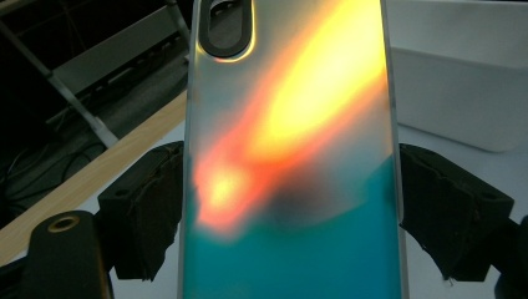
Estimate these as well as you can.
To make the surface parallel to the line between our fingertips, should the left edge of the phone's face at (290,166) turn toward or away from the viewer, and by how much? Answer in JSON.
{"turn": "toward", "degrees": 1}
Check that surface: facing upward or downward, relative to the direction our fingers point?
Up.
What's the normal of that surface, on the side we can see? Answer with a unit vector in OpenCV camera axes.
(-0.02, -0.11, -0.99)
